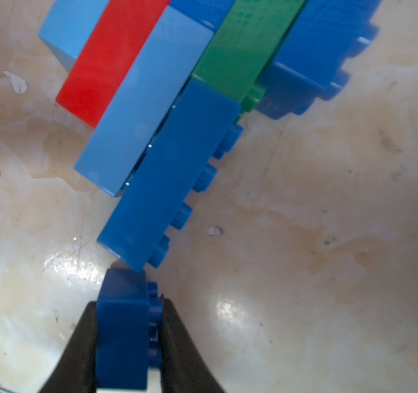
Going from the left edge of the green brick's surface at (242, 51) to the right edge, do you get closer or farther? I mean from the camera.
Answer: Farther.
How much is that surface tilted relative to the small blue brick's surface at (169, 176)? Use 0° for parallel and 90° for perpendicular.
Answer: 1 degree.
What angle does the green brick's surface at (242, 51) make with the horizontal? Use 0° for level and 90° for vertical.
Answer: 1 degree.
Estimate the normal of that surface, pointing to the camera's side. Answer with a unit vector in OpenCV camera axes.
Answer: (0.21, 0.00, -0.98)
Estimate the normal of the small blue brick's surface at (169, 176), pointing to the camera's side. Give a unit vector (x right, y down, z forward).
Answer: (0.21, 0.01, -0.98)
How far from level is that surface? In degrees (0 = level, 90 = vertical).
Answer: 0 degrees.
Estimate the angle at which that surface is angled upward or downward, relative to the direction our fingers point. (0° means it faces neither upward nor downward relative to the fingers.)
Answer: 26 degrees up.
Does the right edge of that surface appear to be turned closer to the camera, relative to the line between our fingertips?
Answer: Yes.
